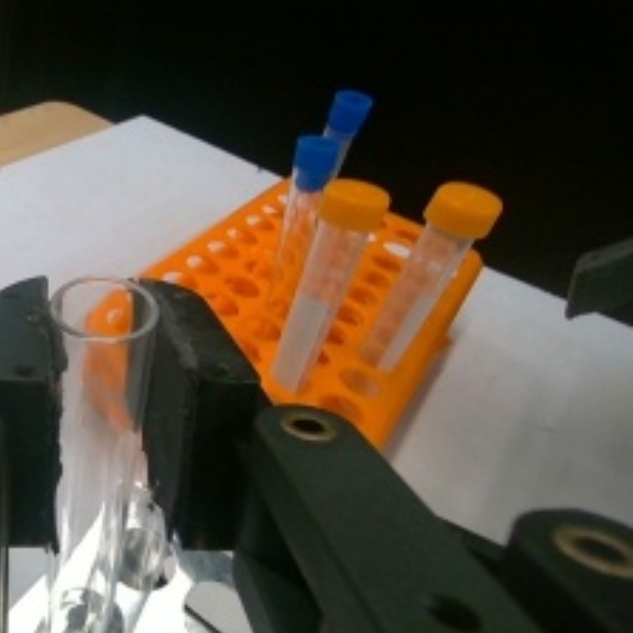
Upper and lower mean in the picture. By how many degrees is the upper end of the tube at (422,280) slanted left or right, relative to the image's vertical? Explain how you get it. Ends: upper (478,186); lower (371,365)
Result: right by 31°
